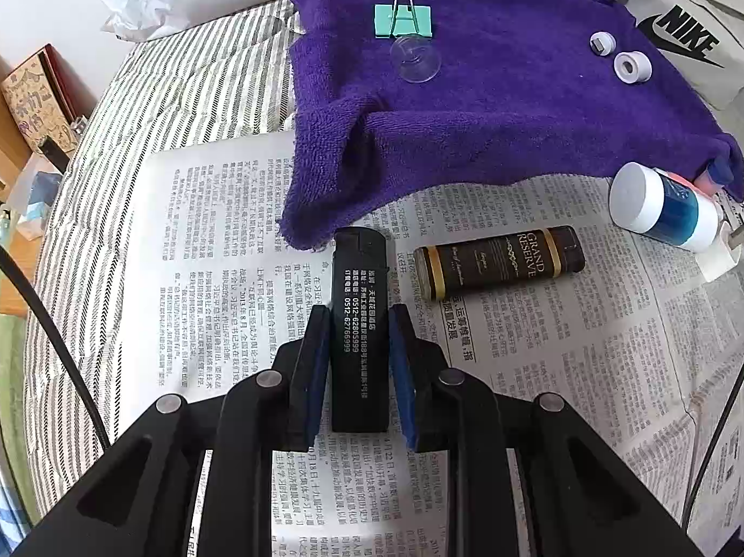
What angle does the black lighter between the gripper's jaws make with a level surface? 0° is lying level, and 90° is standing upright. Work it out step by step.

Ends: lower (363, 432); upper (358, 227)
Axis, upper to lower (right, down, forward): x=0.03, y=0.95, z=-0.31
Up: x=0.02, y=-0.34, z=-0.94
Result: 2 deg

